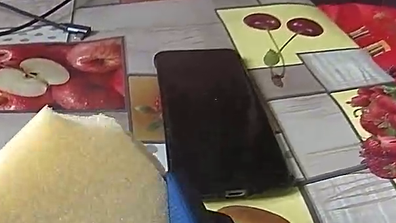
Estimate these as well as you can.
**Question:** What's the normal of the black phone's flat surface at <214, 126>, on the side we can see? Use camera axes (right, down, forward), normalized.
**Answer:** [0.04, -0.79, -0.61]

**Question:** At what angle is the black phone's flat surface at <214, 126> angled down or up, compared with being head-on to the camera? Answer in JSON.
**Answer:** {"direction": "up", "degrees": 51}

